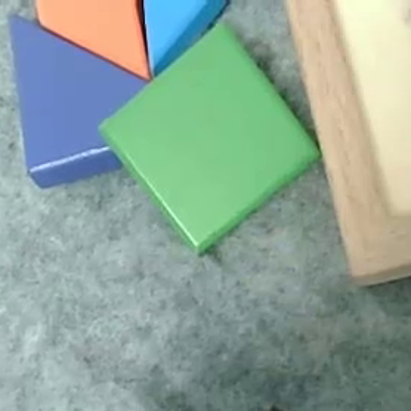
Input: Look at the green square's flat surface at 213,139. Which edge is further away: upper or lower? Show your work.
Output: Normal (right, down, forward): [-0.03, -0.24, -0.97]
Result: Upper
